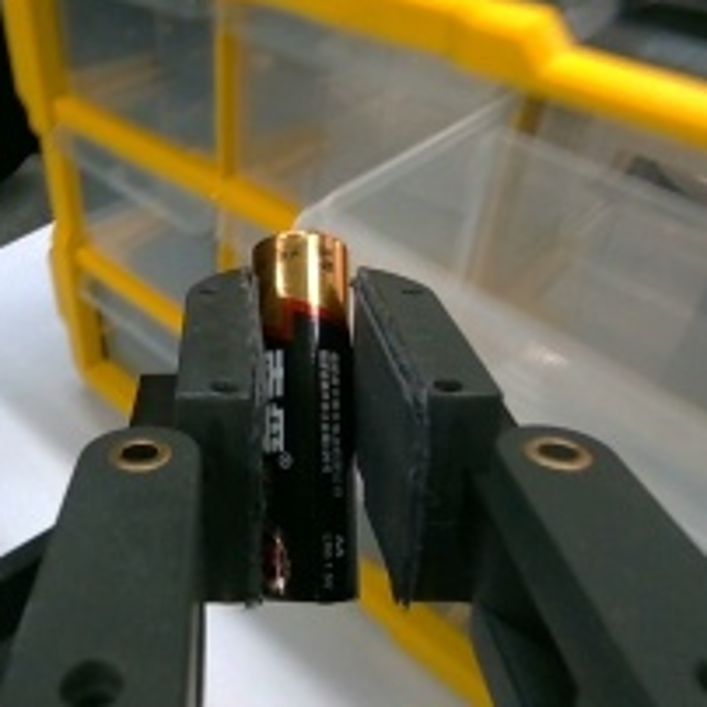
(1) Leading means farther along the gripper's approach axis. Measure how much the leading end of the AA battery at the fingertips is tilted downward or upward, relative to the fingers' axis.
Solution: Up by 50°.
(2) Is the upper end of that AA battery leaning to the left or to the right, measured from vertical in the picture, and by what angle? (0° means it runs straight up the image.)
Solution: Left by 1°.
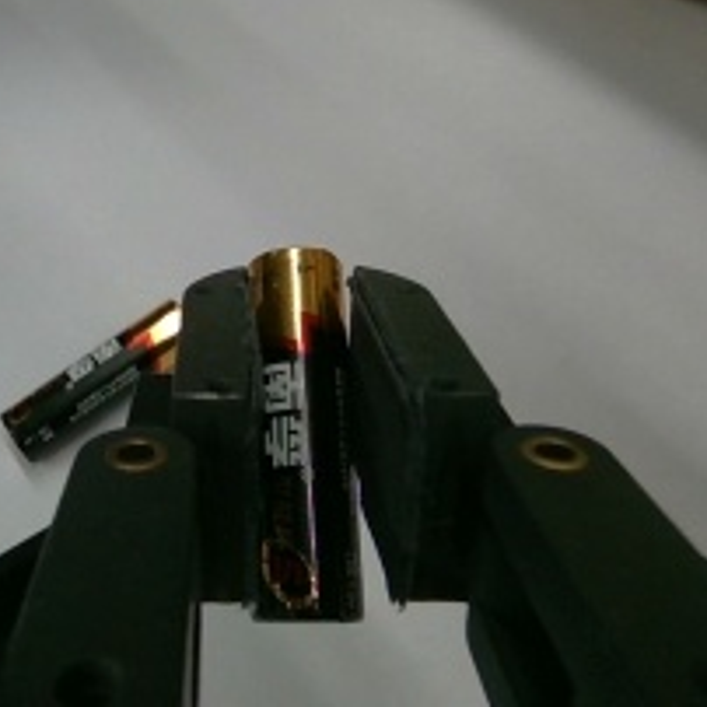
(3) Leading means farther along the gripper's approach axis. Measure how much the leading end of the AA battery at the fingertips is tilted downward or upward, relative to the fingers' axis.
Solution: Up by 38°.
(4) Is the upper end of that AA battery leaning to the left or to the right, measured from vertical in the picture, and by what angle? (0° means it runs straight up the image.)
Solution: 0°.
